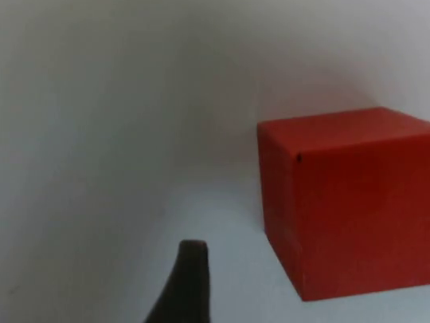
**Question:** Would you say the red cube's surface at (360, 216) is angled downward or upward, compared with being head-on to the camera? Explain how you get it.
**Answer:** Normal (right, down, forward): [0.11, 0.21, -0.97]
Result: downward

